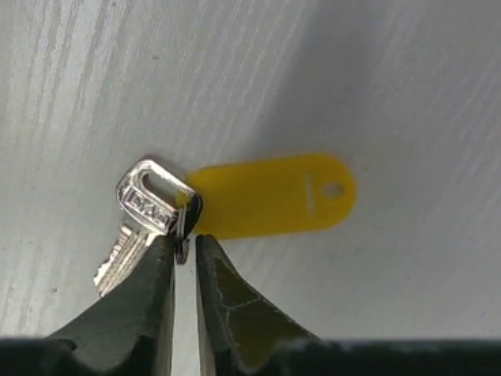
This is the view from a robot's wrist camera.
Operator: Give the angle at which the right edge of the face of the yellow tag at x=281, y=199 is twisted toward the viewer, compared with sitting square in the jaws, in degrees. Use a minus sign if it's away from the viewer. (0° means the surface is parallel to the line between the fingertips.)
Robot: 9
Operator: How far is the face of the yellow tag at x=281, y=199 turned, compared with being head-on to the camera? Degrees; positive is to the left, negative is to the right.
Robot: 0
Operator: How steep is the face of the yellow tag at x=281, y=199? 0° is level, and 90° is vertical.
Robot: 1°.
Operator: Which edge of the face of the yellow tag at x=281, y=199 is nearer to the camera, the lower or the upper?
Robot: The upper edge.
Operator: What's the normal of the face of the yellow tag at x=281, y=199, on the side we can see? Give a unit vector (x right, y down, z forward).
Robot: [-0.05, 0.46, -0.89]
